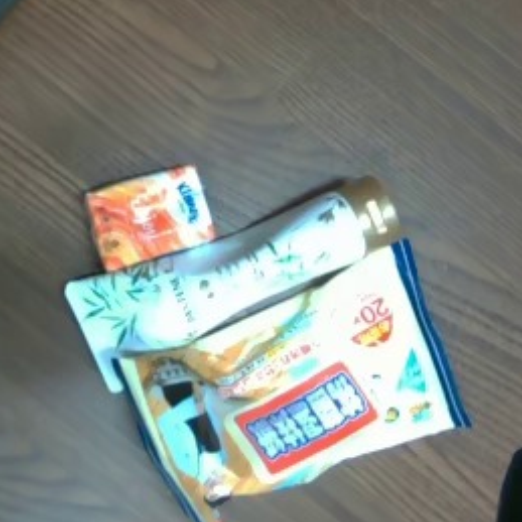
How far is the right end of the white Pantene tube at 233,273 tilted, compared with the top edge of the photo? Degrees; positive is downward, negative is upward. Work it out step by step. Ends: right 392,205; left 83,336
Result: -23
